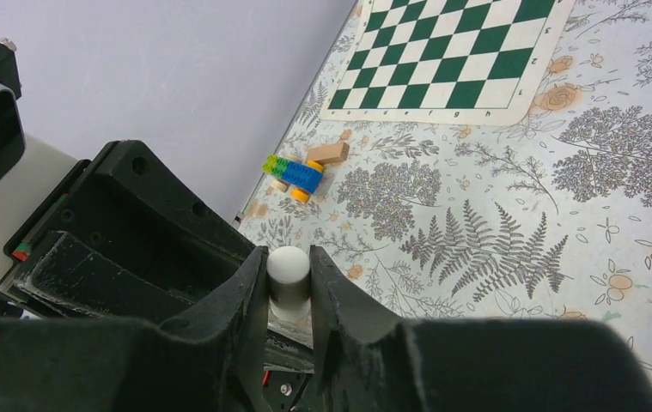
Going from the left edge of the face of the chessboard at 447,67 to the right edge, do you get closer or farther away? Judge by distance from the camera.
Closer.
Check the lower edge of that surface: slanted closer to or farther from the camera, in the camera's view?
Closer.
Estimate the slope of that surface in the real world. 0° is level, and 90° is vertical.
0°.
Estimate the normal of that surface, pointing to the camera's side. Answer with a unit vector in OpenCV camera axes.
x=-0.65, y=-0.38, z=-0.66
